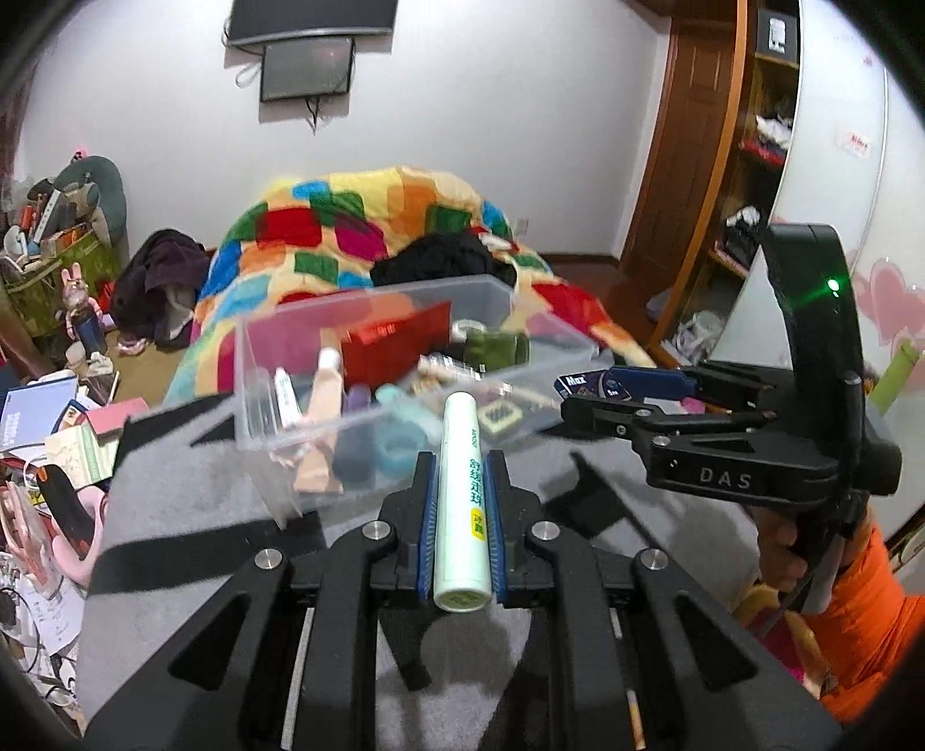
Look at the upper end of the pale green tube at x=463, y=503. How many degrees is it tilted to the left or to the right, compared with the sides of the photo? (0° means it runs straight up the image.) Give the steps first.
Ends: upper x=462, y=391; lower x=464, y=612
Result: 0°
